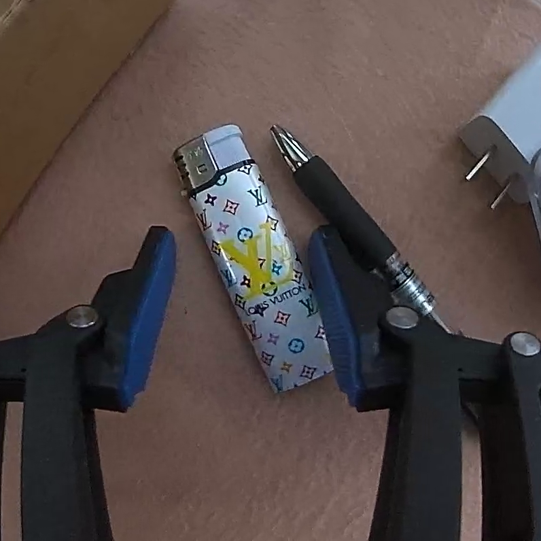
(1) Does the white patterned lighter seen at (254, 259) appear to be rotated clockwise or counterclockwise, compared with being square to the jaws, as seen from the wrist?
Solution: counterclockwise
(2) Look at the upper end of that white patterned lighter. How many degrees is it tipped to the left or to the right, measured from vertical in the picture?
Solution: 23 degrees to the left
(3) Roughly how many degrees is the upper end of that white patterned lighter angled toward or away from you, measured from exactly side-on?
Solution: 3 degrees away from me
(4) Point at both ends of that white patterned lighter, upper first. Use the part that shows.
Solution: (203, 133) and (308, 383)
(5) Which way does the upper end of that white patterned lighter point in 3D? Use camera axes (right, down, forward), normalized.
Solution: [-0.39, -0.92, 0.01]
